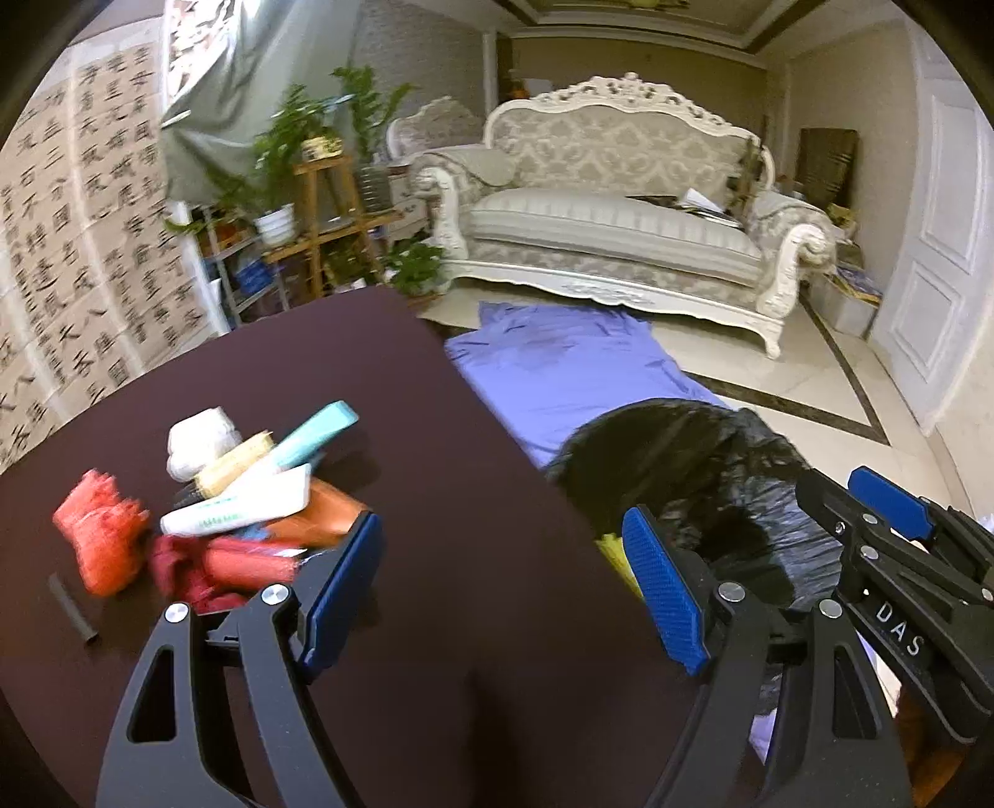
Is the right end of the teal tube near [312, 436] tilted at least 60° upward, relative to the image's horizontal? No
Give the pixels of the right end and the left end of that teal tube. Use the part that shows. [351, 407] and [274, 466]
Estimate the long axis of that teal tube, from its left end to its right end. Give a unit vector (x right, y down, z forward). [0.65, -0.55, 0.52]
